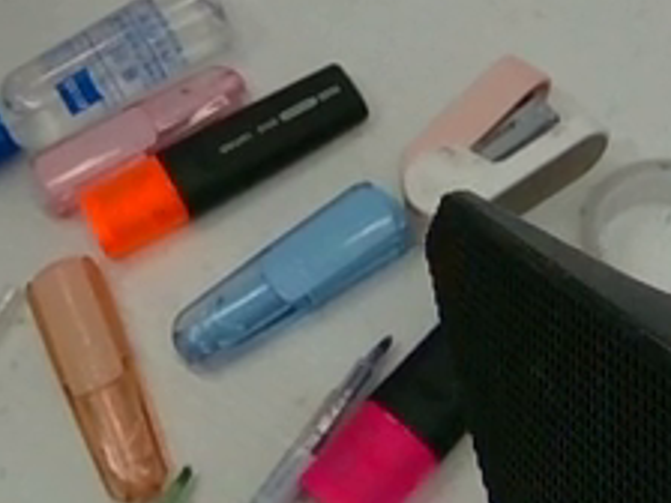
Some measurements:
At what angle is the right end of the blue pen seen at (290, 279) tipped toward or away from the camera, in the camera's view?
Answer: 1 degree away.
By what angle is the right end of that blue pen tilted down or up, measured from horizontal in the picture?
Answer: 34 degrees up.
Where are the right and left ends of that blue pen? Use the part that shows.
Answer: (401, 203) and (180, 354)
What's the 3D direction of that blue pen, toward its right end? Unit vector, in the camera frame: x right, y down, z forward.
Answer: (0.82, -0.57, 0.07)
